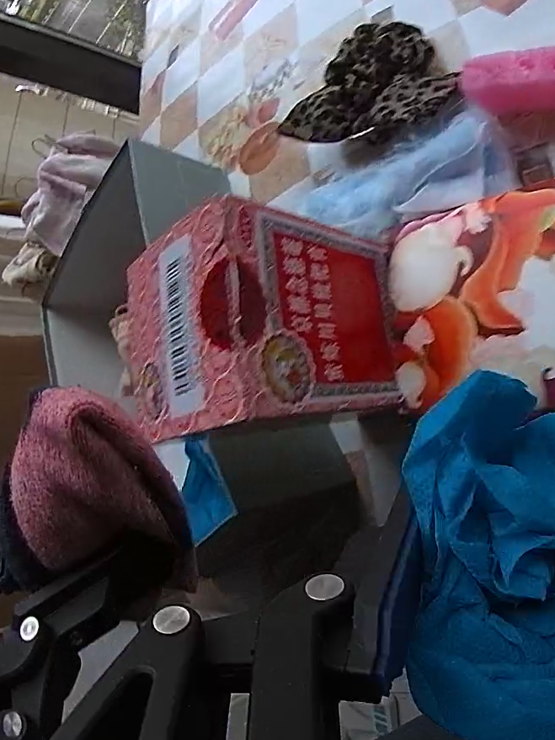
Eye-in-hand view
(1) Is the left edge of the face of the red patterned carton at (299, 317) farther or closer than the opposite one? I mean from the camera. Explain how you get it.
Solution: Normal (right, down, forward): [0.65, -0.21, -0.73]
Result: Closer.
